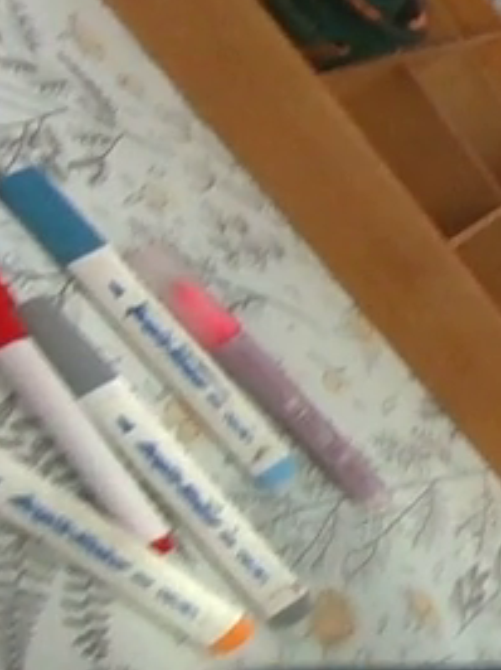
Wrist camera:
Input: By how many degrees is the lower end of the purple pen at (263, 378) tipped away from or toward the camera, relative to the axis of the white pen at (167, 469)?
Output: 2 degrees away
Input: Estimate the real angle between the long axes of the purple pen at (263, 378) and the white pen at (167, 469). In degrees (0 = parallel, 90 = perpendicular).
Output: 5 degrees
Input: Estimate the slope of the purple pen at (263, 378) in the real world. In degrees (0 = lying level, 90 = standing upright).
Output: 3 degrees
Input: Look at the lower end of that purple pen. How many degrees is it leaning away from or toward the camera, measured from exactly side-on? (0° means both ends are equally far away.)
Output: 0 degrees
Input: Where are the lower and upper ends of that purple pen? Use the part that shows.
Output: (376, 497) and (138, 248)
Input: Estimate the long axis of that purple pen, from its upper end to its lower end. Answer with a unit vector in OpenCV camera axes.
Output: [0.62, 0.79, -0.02]
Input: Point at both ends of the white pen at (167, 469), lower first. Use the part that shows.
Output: (297, 620) and (23, 303)
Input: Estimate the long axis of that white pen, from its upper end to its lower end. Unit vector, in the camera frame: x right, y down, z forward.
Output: [0.55, 0.83, -0.07]
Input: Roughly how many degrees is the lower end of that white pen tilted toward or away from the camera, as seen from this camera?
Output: 1 degree toward
